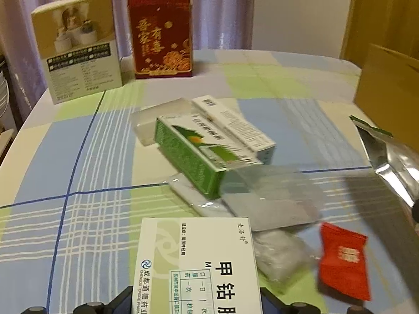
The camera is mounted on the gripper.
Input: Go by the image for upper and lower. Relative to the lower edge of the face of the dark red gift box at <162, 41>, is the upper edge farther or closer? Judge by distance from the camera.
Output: Closer
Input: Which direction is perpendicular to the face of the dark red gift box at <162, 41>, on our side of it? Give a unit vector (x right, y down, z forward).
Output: x=0.00, y=0.63, z=-0.78
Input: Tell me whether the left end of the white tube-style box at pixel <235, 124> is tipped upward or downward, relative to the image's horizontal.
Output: Up
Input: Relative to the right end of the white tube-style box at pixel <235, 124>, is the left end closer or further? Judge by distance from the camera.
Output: Further
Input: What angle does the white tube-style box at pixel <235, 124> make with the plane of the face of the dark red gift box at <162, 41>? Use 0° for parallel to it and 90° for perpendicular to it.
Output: 56 degrees
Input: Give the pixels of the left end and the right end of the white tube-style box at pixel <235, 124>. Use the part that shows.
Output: <195, 97> and <274, 154>
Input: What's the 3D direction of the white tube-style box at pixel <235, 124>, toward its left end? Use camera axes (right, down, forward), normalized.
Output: x=-0.56, y=-0.54, z=0.63
